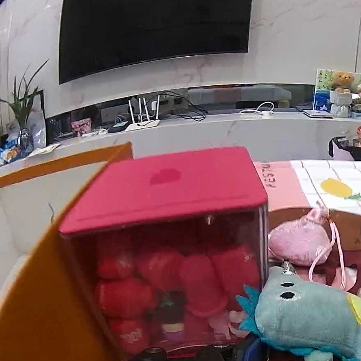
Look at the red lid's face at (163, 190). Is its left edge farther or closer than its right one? Farther.
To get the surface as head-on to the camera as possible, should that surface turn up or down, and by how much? Turn it 68° down.
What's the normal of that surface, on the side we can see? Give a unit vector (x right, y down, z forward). [-0.13, -0.93, -0.34]
